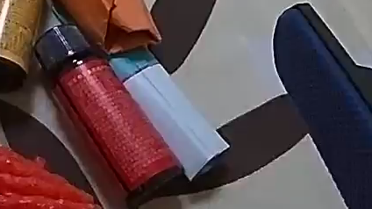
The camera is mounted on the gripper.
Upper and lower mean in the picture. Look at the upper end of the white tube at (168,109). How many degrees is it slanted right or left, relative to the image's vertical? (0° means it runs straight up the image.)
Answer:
Left by 40 deg.
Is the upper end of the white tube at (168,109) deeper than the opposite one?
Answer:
Yes.
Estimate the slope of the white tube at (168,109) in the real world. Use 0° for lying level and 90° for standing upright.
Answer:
5 deg.
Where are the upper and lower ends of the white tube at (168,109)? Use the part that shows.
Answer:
(121,52) and (215,164)
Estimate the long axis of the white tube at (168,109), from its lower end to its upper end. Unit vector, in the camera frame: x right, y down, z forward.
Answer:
(-0.61, -0.72, 0.33)
